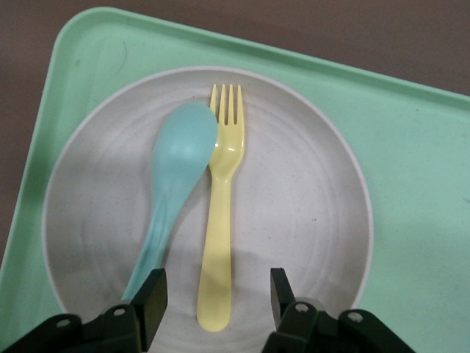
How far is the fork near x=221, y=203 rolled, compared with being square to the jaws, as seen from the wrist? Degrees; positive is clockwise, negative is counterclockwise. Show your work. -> Ends: upper x=235, y=85; lower x=207, y=331
Axis, lower to upper (right, down, forward): (0.11, -0.99, -0.04)
Fingers: (0.00, -0.11, 0.99)
Result: 7
